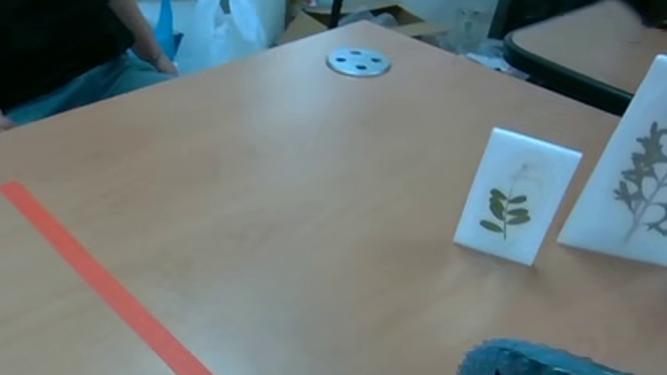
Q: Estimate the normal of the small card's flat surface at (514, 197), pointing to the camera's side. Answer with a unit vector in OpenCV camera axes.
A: (-0.32, 0.42, -0.85)
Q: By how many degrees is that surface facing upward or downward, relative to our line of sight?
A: 26° down
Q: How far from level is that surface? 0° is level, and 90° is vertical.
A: 88°
